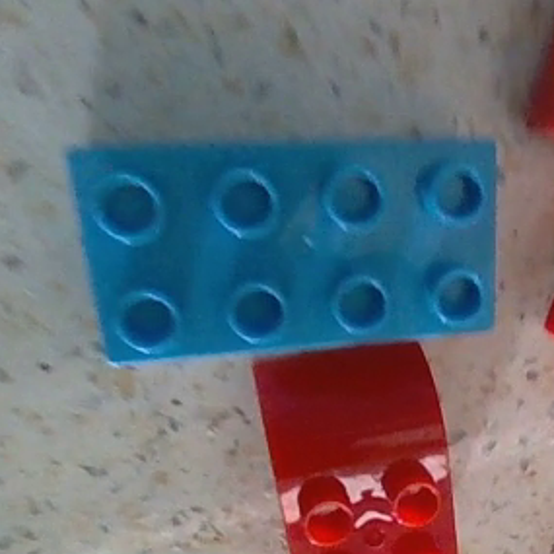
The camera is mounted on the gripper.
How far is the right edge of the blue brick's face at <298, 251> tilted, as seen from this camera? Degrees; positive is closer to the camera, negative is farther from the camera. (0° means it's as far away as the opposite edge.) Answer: -6
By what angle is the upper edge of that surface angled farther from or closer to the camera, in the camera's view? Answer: Closer to the camera by 6 deg.
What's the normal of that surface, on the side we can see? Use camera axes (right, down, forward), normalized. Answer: x=0.07, y=0.13, z=-0.99
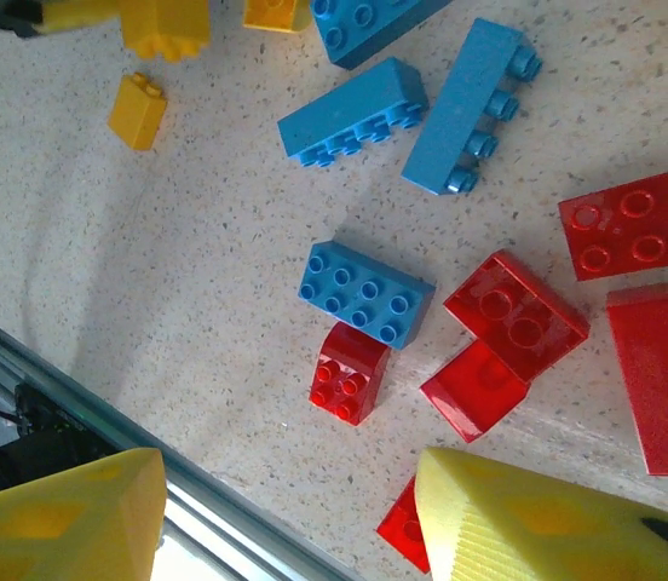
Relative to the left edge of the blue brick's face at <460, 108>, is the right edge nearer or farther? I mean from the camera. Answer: Nearer.
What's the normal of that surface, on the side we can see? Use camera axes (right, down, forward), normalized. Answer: x=-0.49, y=0.18, z=-0.85
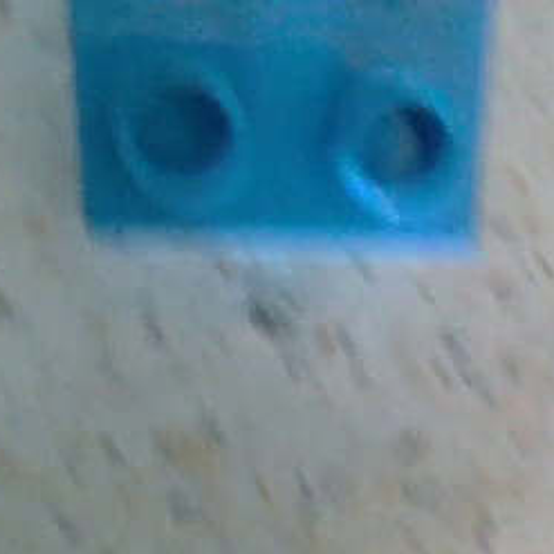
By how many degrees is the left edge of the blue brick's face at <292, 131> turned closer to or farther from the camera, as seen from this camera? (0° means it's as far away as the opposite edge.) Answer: Closer to the camera by 4 deg.
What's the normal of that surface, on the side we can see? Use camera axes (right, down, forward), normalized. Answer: x=0.05, y=0.19, z=-0.98
